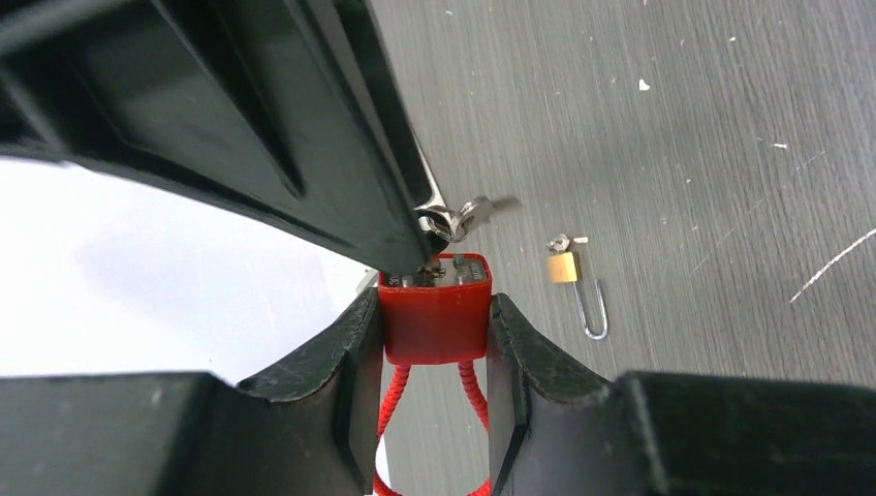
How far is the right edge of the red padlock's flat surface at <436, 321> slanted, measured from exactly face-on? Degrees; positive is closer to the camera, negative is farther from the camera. -2
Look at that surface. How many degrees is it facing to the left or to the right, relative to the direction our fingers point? right by 2°
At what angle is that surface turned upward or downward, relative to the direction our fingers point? up by 24°
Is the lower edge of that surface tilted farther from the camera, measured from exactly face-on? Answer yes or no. yes
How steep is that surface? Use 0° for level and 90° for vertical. 57°
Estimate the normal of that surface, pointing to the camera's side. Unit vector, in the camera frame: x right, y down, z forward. (0.03, 0.43, -0.90)
